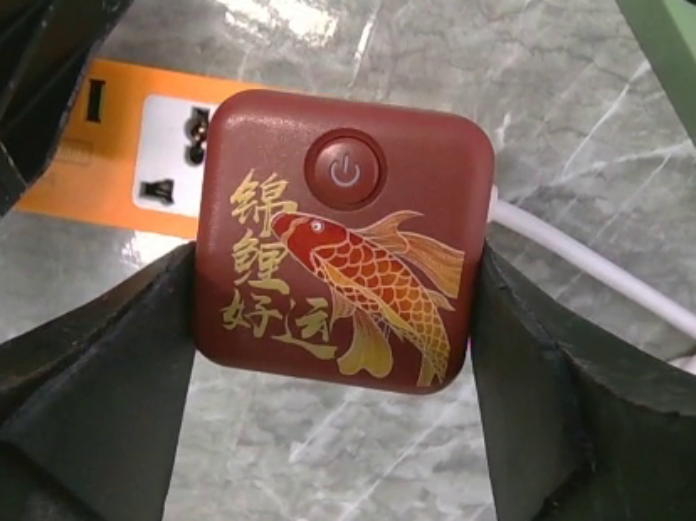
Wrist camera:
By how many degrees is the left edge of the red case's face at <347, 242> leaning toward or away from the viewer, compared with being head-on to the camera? 4 deg away from the viewer.
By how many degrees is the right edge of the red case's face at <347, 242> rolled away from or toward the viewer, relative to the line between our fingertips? 3 deg toward the viewer.
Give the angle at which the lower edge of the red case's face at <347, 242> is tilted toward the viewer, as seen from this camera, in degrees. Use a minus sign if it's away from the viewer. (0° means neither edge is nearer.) -10
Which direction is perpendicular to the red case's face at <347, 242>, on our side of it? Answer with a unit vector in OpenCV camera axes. (-0.07, 0.20, -0.98)
